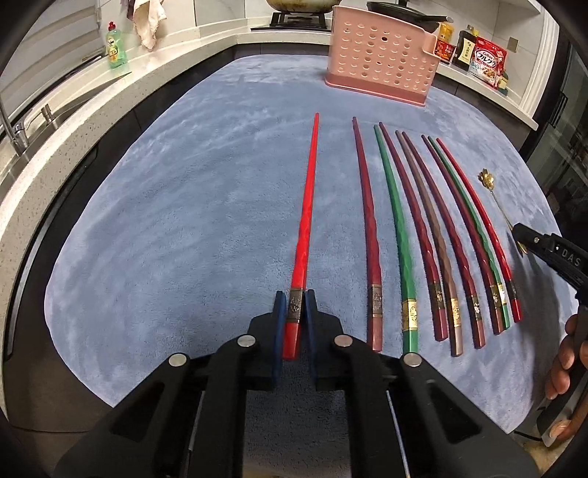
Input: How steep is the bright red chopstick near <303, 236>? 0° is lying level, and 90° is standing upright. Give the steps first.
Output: Ends: upper <317, 112>; lower <288, 360>
Axis, lower to upper (right, down, forward): (0.12, -0.84, 0.53)
Up: (0.04, -0.52, -0.85)
Result: 0 deg
